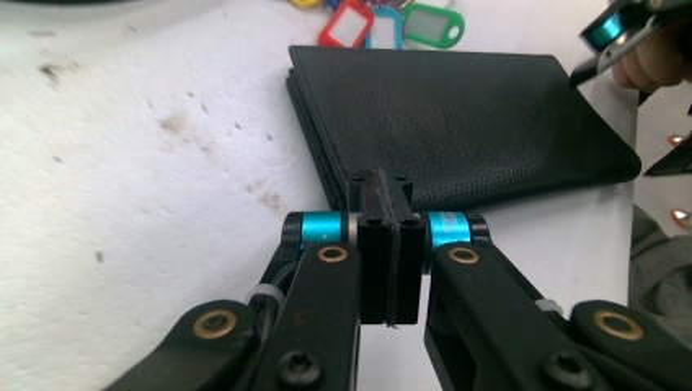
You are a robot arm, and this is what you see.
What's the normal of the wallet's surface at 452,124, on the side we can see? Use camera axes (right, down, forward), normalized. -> x=0.27, y=-0.49, z=-0.83
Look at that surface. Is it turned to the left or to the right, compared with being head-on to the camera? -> Right.
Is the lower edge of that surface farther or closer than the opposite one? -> Closer.
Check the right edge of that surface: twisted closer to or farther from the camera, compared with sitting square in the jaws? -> Farther.
